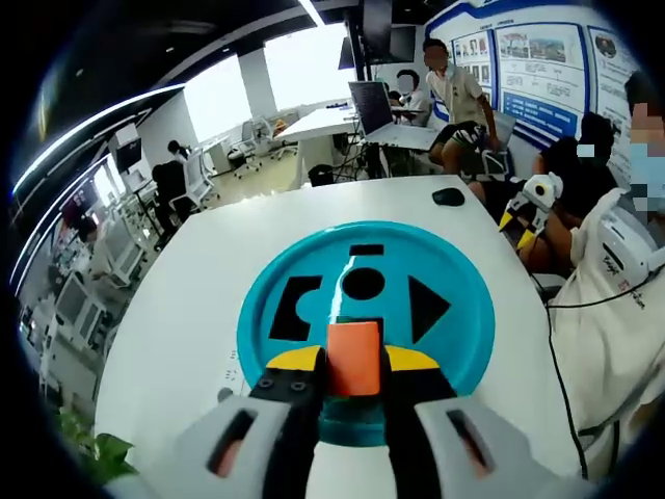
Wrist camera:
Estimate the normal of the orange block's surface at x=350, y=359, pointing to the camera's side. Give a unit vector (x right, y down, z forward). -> (-0.15, -0.56, -0.82)
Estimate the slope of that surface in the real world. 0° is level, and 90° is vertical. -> 14°.
